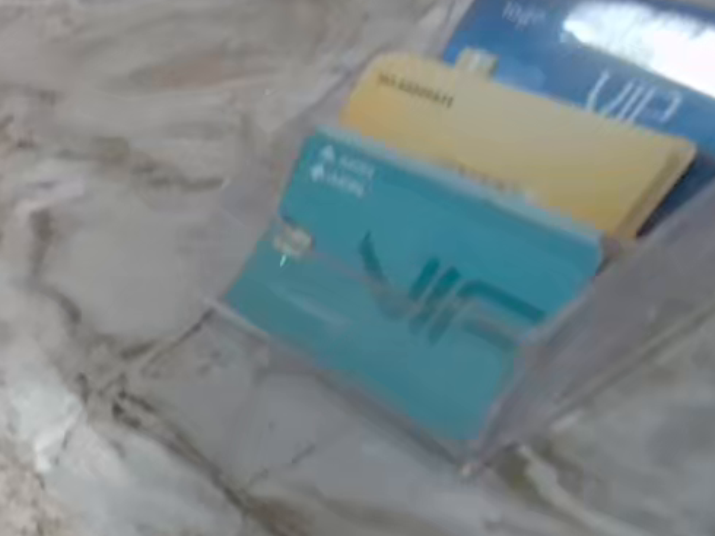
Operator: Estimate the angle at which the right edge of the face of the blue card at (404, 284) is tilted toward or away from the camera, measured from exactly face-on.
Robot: 27 deg toward
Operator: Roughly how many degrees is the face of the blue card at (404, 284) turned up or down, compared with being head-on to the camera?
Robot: 4 deg up
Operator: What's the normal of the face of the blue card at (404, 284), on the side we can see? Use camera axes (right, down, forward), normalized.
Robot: x=-0.49, y=-0.07, z=-0.87
